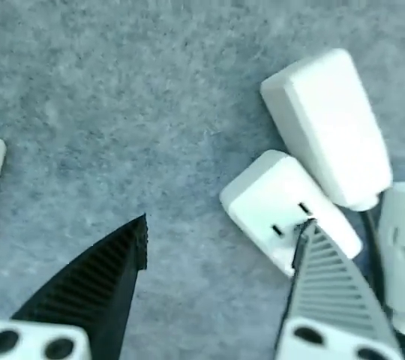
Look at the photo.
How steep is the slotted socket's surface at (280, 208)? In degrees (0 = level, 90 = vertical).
2°

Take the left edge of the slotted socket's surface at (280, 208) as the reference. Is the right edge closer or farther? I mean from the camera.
Farther

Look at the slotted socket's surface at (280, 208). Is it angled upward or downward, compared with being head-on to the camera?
Down

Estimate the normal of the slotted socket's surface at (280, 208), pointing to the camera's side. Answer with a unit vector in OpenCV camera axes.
x=0.07, y=0.24, z=-0.97

